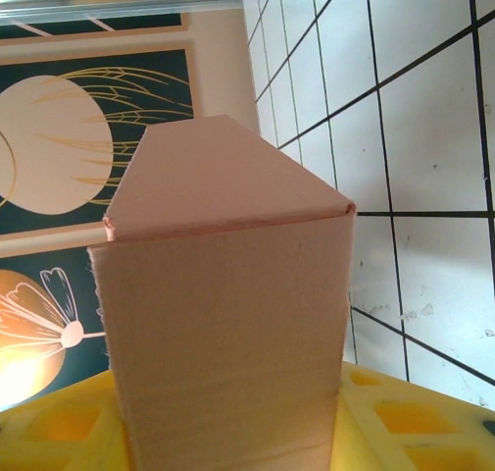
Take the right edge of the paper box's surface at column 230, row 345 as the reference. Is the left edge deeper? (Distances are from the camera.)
no
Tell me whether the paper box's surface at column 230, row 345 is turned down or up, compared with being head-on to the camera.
down
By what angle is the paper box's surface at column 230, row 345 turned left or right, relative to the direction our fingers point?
right by 9 degrees
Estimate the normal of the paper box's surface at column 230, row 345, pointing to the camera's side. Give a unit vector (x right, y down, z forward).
(0.20, 0.35, -0.91)
